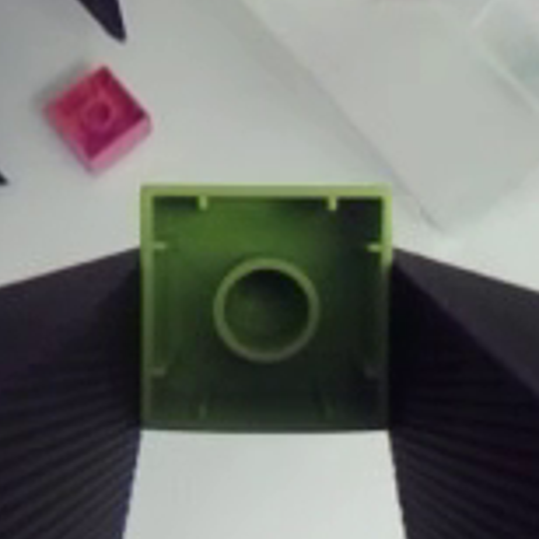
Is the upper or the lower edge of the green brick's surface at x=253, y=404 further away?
lower

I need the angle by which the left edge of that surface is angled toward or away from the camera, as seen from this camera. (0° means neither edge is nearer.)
away by 2°

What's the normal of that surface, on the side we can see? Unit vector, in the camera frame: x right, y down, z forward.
[-0.01, 0.11, -0.99]

